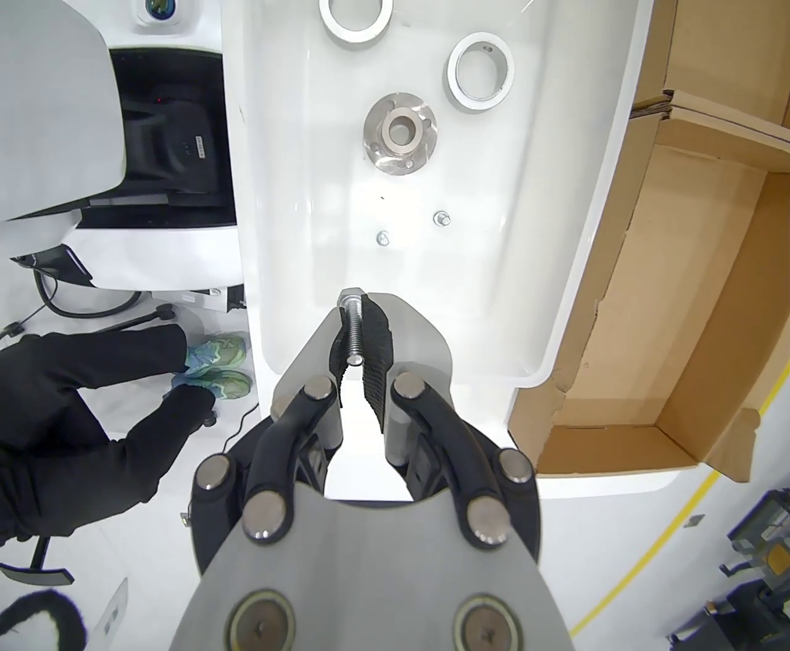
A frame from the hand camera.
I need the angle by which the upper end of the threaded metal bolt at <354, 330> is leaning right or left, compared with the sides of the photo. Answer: 4 degrees left
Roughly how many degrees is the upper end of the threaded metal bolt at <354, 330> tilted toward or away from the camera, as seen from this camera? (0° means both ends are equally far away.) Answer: 9 degrees away from the camera
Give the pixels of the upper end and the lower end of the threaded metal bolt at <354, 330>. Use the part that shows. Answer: <352, 295> and <356, 366>
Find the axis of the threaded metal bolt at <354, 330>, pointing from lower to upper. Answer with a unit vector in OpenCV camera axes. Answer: x=-0.09, y=-0.98, z=0.16
